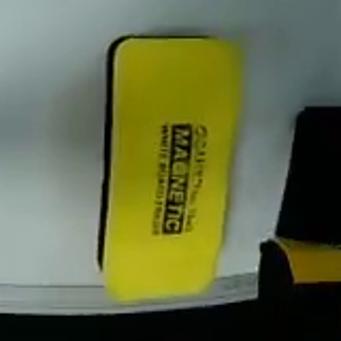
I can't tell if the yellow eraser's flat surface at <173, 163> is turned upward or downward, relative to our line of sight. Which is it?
downward
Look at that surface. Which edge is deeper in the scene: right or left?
the right edge
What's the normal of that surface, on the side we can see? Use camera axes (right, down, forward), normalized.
x=0.28, y=0.30, z=-0.91
